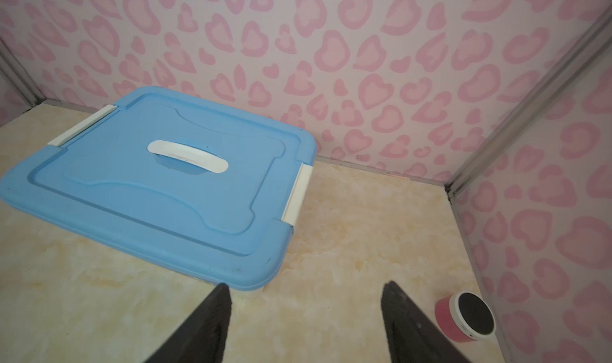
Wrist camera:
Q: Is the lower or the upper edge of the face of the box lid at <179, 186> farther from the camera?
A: The upper edge
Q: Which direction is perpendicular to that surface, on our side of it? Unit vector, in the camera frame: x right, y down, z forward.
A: (0.14, -0.64, -0.76)
